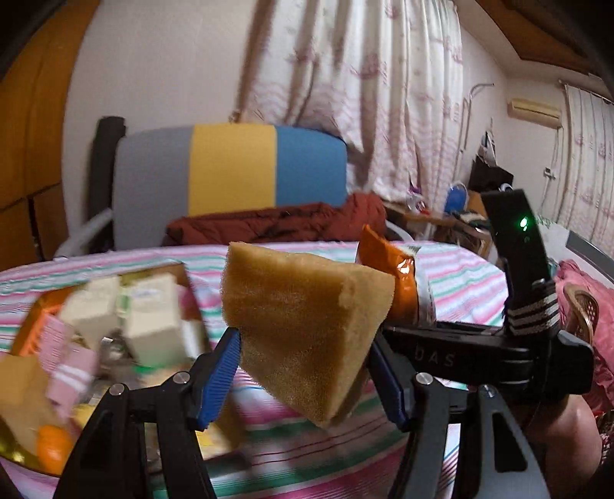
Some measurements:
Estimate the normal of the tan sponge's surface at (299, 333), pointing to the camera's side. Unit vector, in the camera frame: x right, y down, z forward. x=-0.50, y=0.05, z=-0.87
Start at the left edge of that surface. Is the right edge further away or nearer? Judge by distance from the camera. Nearer
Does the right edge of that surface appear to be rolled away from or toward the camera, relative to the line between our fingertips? Toward
